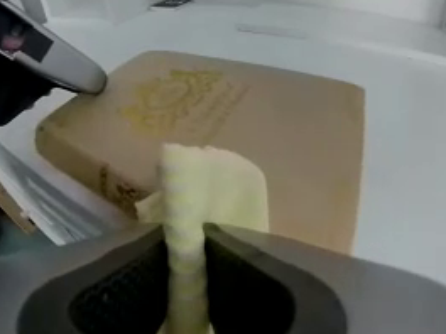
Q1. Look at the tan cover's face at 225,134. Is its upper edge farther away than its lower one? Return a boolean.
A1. True

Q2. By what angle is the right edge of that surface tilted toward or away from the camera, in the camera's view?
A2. Toward by 2 degrees.

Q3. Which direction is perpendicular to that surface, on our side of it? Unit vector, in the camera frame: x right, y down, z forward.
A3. x=-0.02, y=-0.63, z=-0.77

